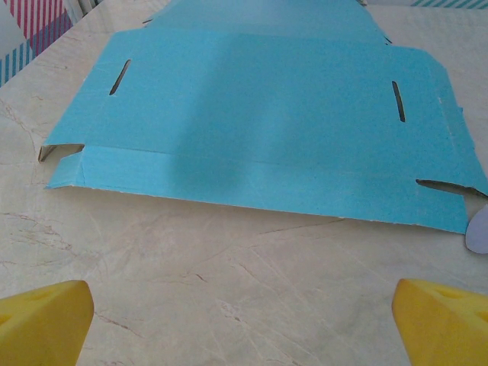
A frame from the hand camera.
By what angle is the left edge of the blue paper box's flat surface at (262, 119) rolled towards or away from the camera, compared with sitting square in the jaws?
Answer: 0 degrees
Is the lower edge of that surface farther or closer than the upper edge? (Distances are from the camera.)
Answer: closer
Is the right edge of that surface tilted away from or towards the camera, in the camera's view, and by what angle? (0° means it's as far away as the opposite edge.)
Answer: away from the camera by 5 degrees
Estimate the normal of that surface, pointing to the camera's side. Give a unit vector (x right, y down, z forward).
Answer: x=0.01, y=-0.53, z=-0.85
